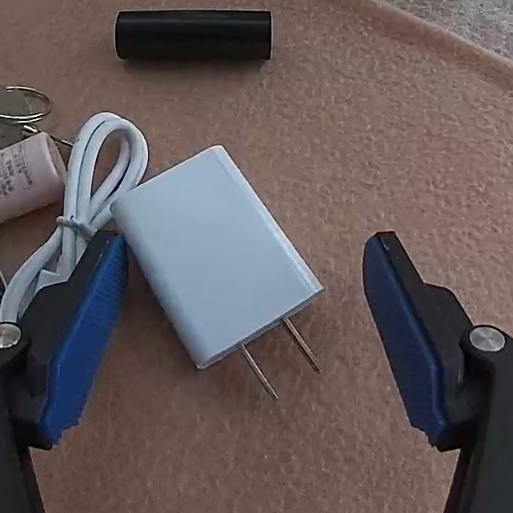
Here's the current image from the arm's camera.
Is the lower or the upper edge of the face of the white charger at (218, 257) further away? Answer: The upper edge.
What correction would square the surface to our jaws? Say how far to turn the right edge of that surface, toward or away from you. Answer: Turn it 1° toward me.
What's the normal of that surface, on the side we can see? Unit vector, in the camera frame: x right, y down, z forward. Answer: [0.04, -0.26, -0.96]
